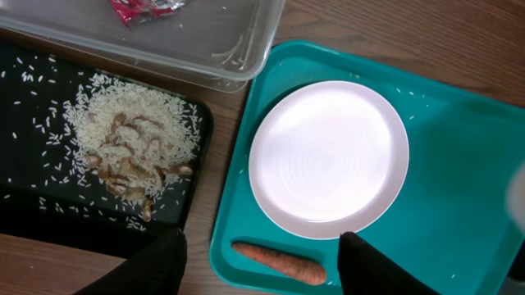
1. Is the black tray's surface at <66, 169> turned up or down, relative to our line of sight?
Down.
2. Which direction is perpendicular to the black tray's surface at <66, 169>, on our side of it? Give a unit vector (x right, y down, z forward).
(0.08, 0.22, -0.97)
